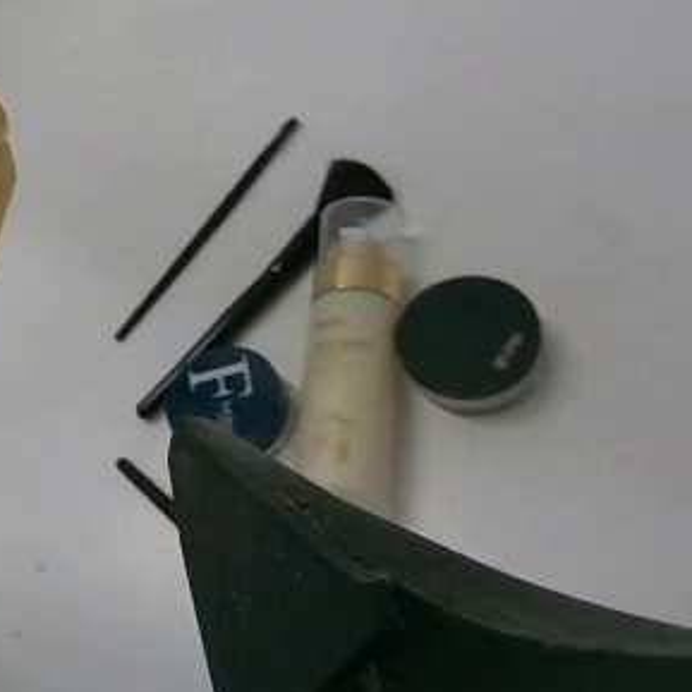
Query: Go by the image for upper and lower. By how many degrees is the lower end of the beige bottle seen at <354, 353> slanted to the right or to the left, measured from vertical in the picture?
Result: Left by 2°.
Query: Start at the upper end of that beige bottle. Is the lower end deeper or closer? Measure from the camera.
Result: Closer.
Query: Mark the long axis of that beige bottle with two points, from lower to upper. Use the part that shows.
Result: <347, 509> and <360, 197>
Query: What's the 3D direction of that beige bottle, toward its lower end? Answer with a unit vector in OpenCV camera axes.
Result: x=-0.04, y=0.89, z=-0.46
